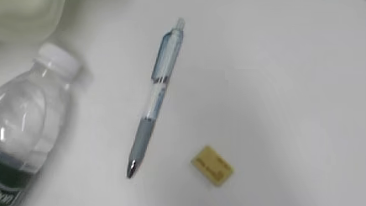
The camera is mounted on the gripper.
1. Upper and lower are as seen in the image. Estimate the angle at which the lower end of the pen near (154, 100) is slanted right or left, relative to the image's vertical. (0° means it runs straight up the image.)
17 degrees left
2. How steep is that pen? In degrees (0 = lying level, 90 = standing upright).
0 degrees
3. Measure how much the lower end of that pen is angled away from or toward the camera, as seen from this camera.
7 degrees toward
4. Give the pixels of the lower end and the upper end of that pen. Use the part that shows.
(131, 178) and (179, 17)
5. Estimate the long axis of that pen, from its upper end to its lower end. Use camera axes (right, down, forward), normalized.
x=-0.29, y=0.95, z=-0.13
